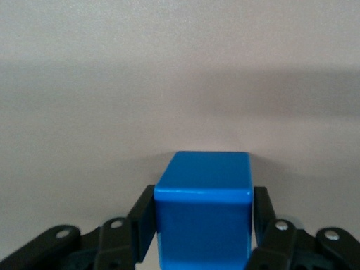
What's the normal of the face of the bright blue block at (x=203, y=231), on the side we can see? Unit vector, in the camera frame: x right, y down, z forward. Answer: [-0.18, 0.28, -0.94]
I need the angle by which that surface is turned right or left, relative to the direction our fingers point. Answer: left by 2°
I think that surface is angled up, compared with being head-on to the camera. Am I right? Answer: no
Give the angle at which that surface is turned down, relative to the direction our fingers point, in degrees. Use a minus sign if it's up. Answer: 3
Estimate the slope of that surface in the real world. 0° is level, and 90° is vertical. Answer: 3°
